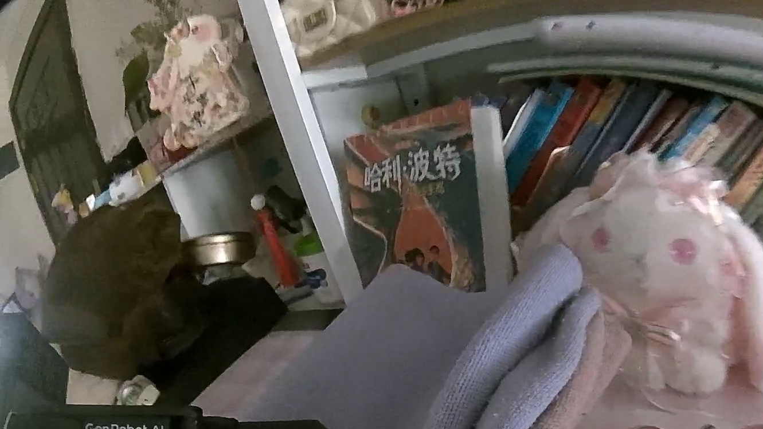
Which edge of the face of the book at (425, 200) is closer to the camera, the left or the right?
Right

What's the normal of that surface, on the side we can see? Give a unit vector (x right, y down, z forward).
(-0.74, 0.10, -0.67)

